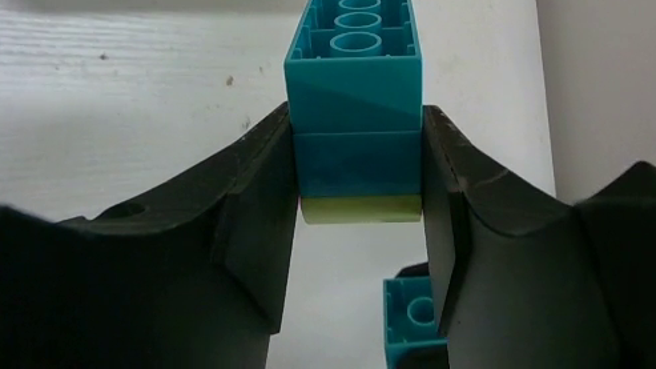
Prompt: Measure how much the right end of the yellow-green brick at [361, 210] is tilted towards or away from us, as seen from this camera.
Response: Towards by 3°.

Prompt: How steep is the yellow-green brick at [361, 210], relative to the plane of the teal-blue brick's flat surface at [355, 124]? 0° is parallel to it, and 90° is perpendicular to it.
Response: 0°.

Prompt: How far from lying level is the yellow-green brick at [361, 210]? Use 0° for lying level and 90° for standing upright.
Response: 56°.

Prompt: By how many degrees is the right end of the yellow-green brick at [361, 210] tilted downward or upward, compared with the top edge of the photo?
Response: Up by 2°.

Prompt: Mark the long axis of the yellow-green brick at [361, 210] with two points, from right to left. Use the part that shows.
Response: [421, 208] and [301, 211]

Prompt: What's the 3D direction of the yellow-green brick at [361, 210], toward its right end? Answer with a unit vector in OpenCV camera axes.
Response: [0.99, -0.01, -0.12]

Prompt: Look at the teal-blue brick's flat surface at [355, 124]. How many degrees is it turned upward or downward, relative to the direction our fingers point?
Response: Up by 28°.

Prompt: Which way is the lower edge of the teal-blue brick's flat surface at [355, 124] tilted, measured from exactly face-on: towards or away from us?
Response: Away.

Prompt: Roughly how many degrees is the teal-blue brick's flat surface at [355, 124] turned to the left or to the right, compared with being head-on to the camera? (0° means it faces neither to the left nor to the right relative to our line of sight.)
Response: Left by 3°.

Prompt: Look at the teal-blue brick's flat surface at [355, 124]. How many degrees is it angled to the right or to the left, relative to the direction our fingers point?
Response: Right by 1°.

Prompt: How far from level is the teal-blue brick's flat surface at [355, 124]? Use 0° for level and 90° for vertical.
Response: 62°.

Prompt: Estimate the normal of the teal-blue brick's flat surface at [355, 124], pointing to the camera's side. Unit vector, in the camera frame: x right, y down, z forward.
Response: [-0.09, 0.59, -0.80]

